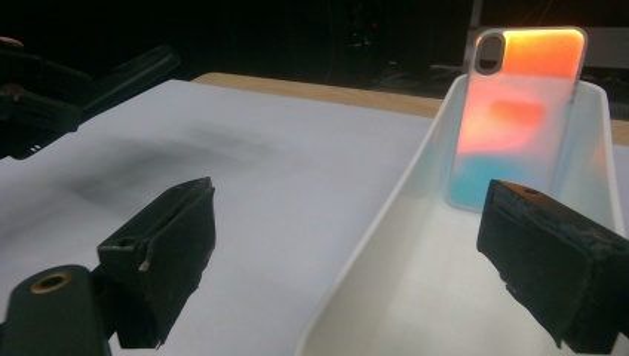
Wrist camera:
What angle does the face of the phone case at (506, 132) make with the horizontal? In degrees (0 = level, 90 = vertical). 60 deg
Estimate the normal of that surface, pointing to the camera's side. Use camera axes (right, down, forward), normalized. x=-0.28, y=0.14, z=-0.95
